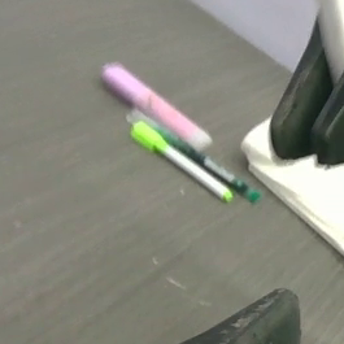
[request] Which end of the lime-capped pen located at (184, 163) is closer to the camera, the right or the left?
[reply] the right end
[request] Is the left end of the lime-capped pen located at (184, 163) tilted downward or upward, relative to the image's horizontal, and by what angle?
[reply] upward by 36 deg
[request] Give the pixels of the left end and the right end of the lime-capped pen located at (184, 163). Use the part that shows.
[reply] (132, 126) and (232, 198)
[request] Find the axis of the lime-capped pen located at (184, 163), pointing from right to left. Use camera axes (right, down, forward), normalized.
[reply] (-0.74, -0.57, 0.36)
